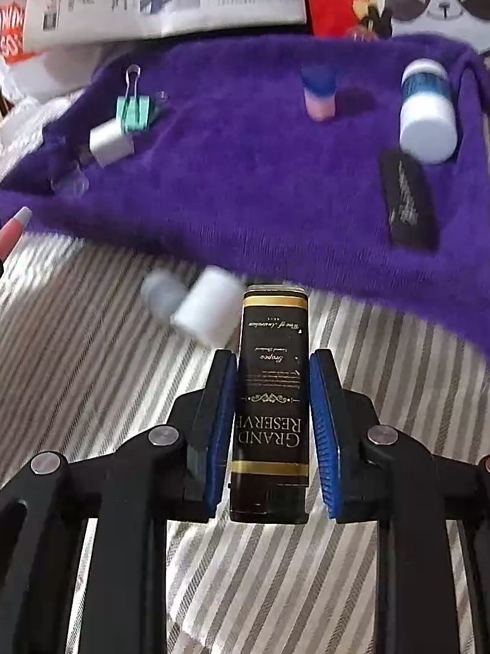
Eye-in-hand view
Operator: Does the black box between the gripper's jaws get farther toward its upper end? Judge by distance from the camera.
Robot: Yes.
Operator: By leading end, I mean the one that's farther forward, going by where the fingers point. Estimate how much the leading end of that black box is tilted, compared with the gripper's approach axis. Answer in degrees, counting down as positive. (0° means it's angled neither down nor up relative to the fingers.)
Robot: -39
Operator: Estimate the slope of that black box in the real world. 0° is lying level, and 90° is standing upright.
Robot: 2°.
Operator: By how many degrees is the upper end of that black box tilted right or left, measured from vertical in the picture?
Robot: 2° right.
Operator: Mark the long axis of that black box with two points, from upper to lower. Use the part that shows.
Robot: [276, 285] and [268, 524]
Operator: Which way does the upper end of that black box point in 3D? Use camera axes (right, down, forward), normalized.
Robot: x=0.07, y=-0.90, z=0.44
